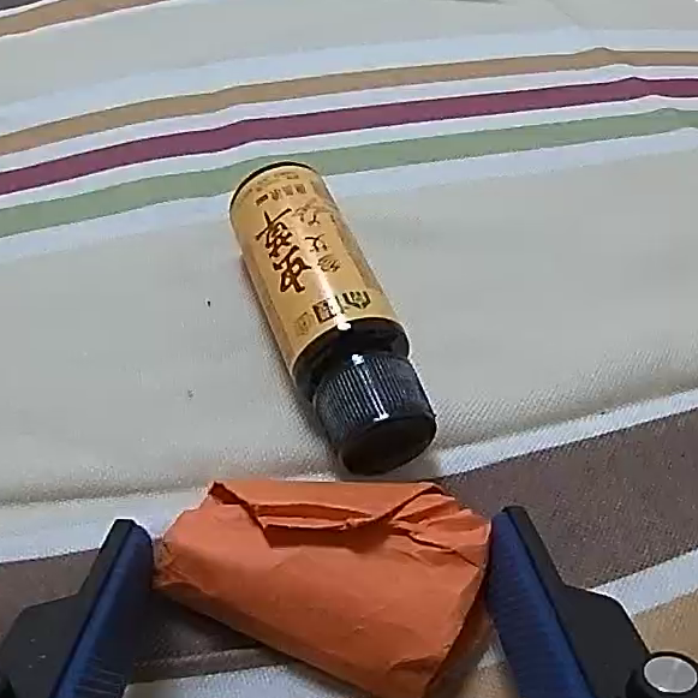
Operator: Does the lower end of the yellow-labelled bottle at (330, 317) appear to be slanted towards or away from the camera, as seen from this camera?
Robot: Towards
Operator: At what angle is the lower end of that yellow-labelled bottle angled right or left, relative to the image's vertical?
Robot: Right by 24°
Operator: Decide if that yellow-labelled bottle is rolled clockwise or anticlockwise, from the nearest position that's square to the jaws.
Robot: Anticlockwise
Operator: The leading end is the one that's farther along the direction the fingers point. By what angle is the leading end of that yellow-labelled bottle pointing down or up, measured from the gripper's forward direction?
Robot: Up by 42°
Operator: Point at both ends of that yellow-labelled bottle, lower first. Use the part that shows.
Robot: (396, 467) and (262, 168)
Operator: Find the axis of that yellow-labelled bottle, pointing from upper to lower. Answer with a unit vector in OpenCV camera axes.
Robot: (0.36, 0.79, -0.49)
